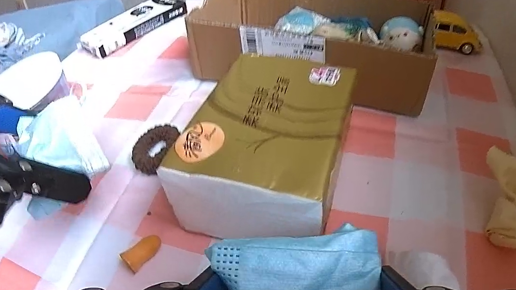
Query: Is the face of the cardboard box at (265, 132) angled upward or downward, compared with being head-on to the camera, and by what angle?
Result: up by 47°
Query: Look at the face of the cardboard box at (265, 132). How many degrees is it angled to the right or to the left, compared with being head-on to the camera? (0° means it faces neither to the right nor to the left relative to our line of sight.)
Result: left by 4°
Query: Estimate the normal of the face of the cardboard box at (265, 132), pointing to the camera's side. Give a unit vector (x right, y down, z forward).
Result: [-0.07, -0.71, -0.70]
